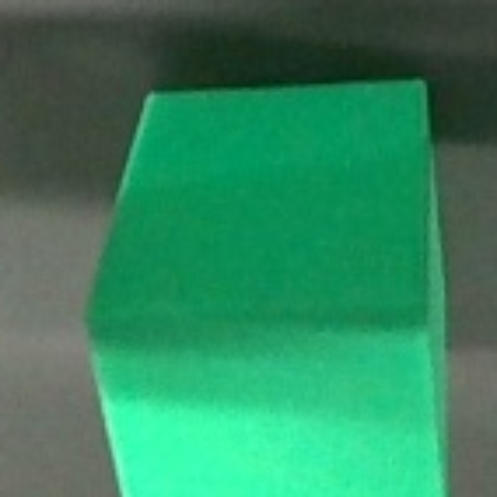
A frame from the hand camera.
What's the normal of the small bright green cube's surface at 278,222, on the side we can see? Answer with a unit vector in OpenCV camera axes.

(-0.12, -0.72, -0.68)

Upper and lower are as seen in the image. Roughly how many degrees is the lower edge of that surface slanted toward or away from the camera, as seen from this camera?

47 degrees toward

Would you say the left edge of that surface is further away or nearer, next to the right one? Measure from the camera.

Further away

